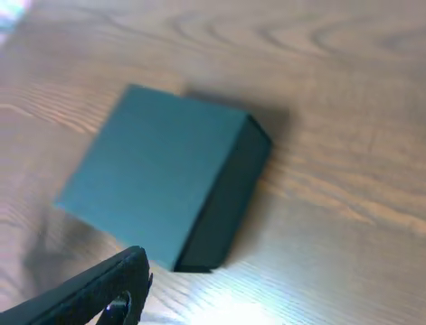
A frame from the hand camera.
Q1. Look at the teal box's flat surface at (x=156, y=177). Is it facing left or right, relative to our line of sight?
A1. Left.

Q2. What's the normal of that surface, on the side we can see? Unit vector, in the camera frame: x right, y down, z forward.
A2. [-0.49, -0.35, -0.80]

